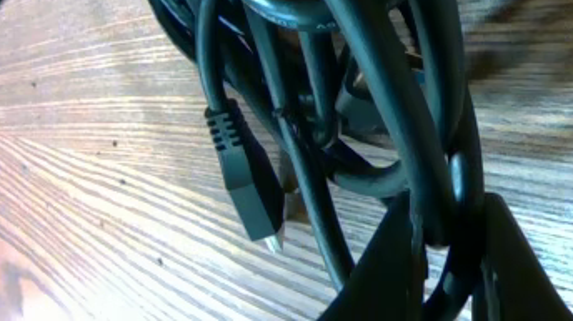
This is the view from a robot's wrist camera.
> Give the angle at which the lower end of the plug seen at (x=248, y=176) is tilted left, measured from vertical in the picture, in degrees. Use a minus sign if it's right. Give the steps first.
Ends: lower (x=276, y=250); upper (x=221, y=103)
Result: -20
